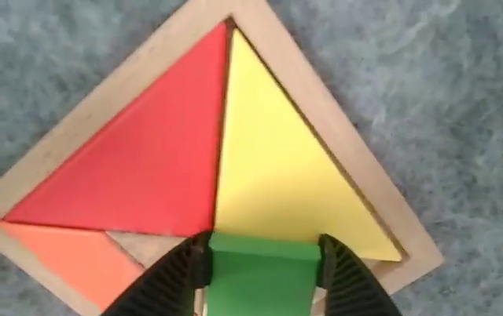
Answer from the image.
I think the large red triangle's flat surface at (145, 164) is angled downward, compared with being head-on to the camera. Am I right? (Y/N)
Y
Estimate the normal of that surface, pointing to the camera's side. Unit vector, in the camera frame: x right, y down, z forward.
[-0.01, 0.28, -0.96]
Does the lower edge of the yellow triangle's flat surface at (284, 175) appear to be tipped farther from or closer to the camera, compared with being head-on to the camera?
farther
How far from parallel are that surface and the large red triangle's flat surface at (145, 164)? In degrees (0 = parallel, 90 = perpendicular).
2°
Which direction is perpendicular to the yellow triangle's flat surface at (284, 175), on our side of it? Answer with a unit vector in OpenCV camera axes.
[0.01, 0.30, -0.95]
